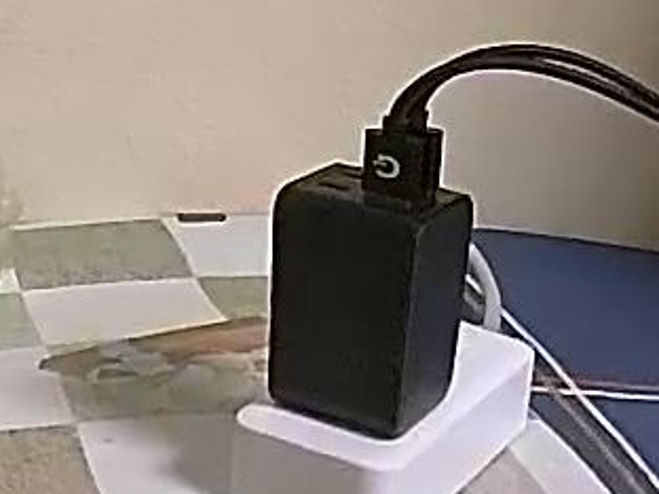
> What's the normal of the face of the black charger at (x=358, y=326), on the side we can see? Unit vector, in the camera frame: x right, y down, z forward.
x=-0.38, y=0.29, z=-0.88
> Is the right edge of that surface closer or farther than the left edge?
closer
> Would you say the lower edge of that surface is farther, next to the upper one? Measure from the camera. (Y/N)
Y
